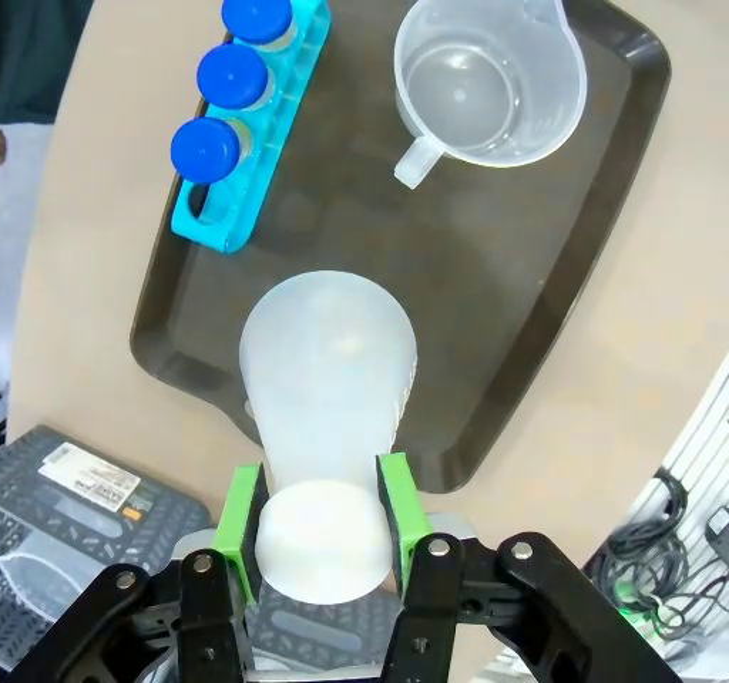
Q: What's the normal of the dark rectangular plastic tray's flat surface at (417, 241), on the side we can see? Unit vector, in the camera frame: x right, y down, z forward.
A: [-0.03, 0.35, -0.94]
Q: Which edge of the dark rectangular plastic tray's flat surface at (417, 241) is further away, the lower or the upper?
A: Lower
